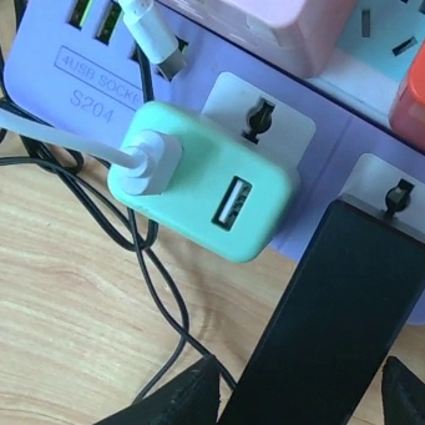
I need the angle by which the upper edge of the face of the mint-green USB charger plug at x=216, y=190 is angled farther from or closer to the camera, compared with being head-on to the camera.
closer by 4 deg

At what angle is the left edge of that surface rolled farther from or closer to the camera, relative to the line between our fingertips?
farther by 1 deg

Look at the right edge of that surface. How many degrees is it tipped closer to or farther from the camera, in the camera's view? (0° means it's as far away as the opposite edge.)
closer by 12 deg

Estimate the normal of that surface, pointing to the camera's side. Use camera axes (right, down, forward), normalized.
(-0.22, 0.10, -0.97)

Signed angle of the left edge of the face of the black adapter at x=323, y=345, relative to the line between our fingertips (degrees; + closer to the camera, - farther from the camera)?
-3

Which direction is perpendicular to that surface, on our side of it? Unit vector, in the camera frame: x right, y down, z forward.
(-0.26, 0.04, -0.97)

